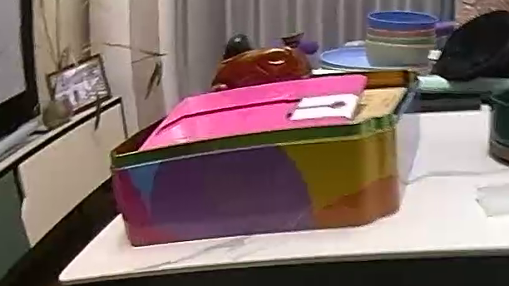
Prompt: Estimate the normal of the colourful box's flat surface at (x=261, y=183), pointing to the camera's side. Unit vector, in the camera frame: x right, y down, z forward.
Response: x=-0.36, y=0.27, z=-0.90

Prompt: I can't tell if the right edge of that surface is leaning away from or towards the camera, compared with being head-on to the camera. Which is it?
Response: towards

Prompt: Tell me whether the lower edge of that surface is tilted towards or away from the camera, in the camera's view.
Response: away

